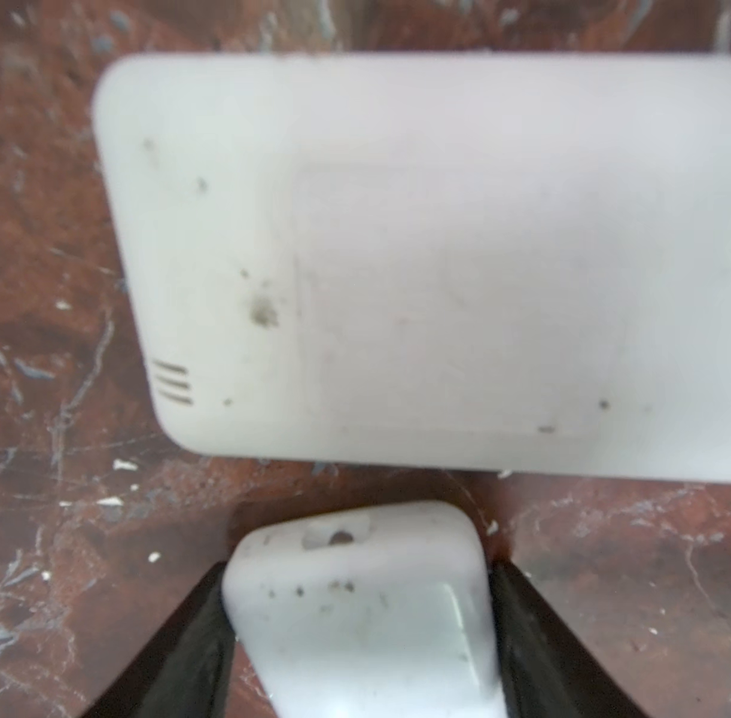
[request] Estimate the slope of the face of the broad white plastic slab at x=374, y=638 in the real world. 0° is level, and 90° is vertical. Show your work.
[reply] Normal (right, down, forward): x=-0.08, y=0.35, z=-0.93
Up: x=-0.05, y=0.42, z=-0.91
Result: 5 degrees
